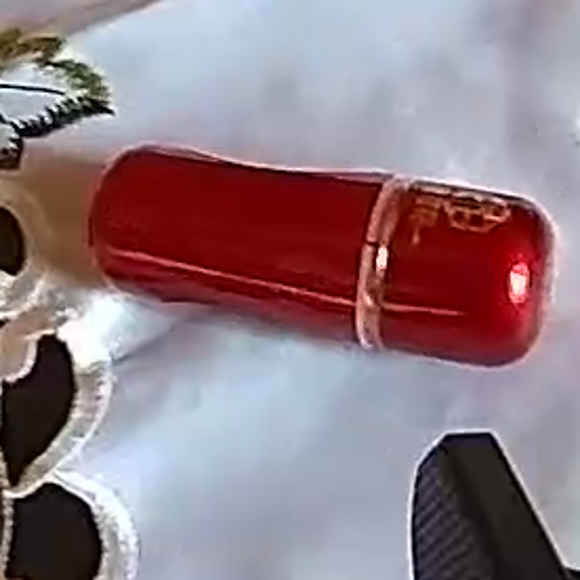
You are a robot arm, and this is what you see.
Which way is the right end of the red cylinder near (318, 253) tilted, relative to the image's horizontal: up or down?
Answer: down
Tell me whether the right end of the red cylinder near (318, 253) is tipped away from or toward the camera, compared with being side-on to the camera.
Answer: toward
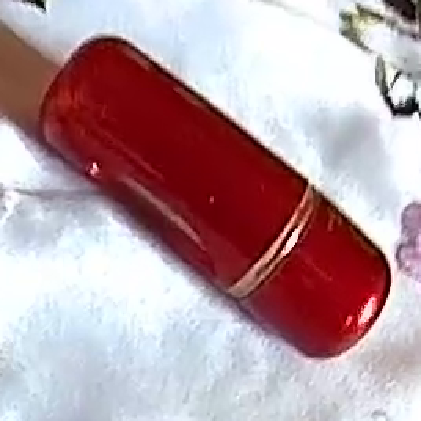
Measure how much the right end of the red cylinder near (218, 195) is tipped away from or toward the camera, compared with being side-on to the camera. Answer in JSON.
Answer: {"direction": "away", "degrees": 1}
